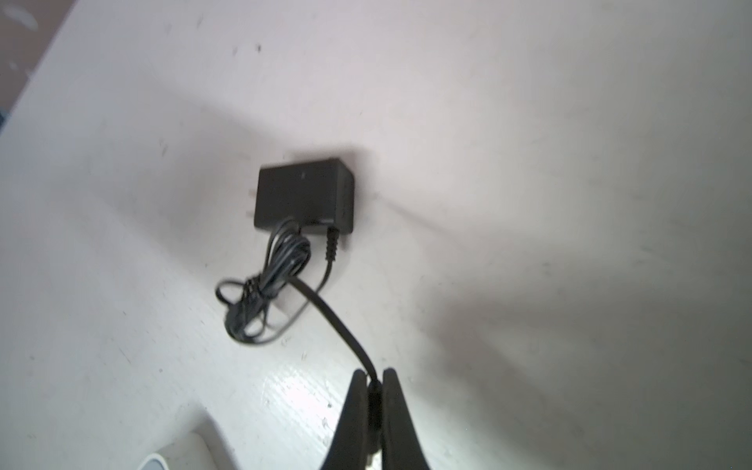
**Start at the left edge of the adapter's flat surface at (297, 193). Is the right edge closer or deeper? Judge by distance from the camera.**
closer

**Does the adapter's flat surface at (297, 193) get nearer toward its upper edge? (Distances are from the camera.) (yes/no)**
no

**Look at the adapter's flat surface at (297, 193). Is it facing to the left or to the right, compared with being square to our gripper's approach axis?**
left

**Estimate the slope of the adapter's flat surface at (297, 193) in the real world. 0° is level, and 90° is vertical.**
4°

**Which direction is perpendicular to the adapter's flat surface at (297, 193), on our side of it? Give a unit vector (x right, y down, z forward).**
(-0.31, -0.13, -0.94)

